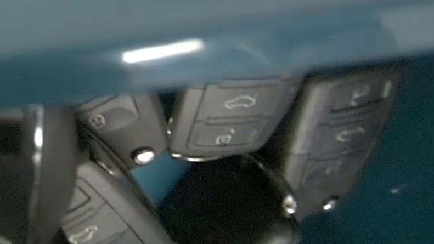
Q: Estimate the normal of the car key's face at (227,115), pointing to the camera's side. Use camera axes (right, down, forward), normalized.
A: (0.46, 0.68, -0.57)
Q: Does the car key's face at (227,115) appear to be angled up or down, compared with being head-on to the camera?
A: Down.
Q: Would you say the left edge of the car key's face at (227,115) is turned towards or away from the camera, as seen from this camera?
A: Towards.
